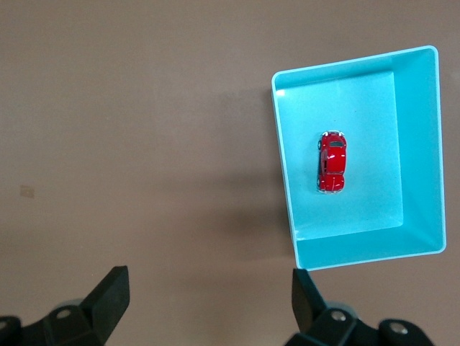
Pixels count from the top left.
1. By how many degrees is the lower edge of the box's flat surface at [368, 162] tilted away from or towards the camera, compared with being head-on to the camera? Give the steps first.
Normal (right, down, forward): [-0.05, 0.16, -0.99]
Result: 8 degrees away.
